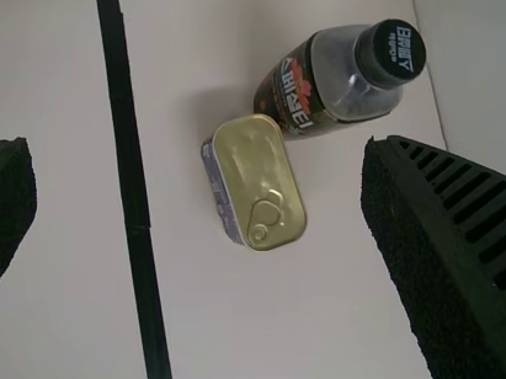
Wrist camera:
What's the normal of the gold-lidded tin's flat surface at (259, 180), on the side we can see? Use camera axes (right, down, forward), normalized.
[0.30, -0.02, -0.95]
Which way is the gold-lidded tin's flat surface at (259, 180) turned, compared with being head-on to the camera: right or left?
right
